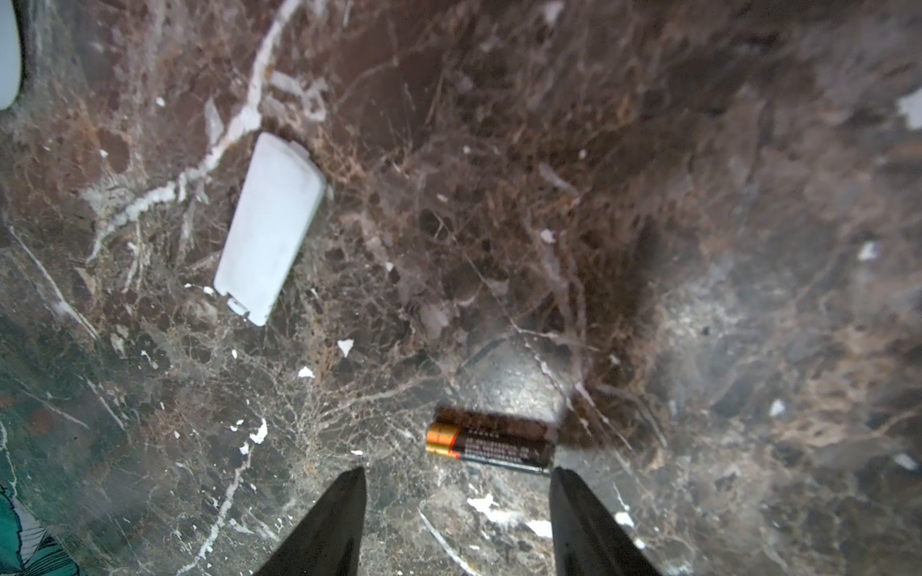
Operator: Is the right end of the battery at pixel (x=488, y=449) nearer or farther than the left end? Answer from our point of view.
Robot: nearer
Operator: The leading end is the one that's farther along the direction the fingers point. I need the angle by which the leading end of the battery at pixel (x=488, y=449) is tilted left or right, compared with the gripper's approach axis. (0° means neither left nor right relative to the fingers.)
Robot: left by 73 degrees
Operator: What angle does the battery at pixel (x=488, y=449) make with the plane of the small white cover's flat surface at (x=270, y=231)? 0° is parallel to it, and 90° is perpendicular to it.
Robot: 1 degree
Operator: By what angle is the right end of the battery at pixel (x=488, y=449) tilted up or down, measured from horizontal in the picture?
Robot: down by 11 degrees
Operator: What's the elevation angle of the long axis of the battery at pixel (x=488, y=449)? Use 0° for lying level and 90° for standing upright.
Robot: 3 degrees
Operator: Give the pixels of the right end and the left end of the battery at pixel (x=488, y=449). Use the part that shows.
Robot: (x=553, y=462) and (x=426, y=436)
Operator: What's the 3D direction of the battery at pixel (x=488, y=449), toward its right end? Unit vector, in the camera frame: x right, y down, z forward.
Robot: [0.96, 0.05, -0.28]
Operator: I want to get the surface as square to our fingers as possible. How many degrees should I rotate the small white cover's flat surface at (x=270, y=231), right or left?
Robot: turn it right by 17 degrees
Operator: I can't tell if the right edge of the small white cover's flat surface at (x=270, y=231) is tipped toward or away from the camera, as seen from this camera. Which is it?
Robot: toward
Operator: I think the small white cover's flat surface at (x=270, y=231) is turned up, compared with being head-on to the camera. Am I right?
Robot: no
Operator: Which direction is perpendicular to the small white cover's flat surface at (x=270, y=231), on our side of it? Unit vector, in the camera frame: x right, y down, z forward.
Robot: [-0.27, 0.25, -0.93]
